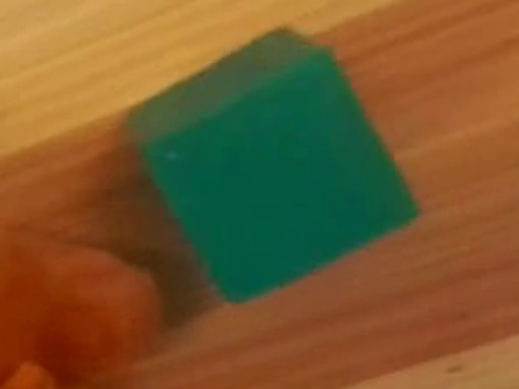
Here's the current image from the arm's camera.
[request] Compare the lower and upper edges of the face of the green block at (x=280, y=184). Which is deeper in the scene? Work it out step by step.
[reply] Normal (right, down, forward): [0.08, 0.18, -0.98]
Result: The lower edge
